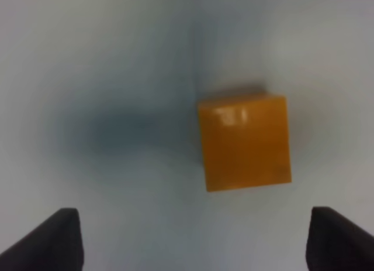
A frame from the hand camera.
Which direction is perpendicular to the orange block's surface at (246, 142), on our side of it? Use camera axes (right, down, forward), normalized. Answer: x=-0.04, y=0.17, z=-0.99
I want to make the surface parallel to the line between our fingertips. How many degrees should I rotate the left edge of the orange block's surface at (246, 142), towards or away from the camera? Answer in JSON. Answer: {"turn": "towards", "degrees": 2}
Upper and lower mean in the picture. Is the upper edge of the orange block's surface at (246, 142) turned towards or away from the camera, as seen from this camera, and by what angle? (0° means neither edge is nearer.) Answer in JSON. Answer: {"direction": "towards", "degrees": 11}
